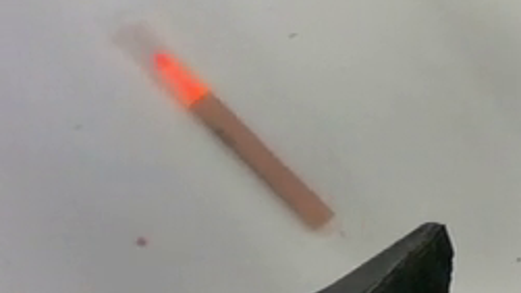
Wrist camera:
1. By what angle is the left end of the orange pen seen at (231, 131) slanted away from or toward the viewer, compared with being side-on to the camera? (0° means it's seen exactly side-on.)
Away from the viewer by 6 deg
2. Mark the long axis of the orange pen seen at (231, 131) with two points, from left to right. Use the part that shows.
(126, 30) and (327, 222)
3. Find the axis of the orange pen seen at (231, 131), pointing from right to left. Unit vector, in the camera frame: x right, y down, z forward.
x=-0.69, y=-0.72, z=0.07
